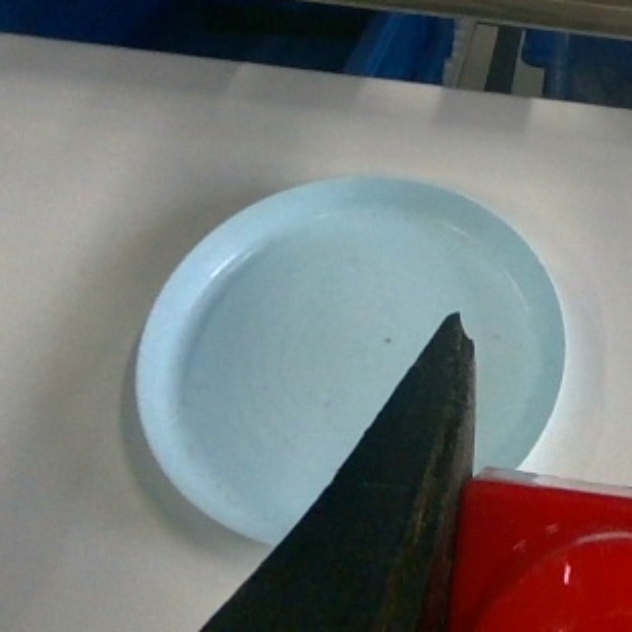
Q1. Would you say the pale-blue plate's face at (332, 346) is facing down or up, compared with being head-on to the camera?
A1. up

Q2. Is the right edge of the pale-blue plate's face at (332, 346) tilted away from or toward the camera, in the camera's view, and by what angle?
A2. 6 degrees toward

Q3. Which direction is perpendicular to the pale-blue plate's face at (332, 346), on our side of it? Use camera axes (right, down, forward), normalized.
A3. x=-0.10, y=-0.52, z=-0.85

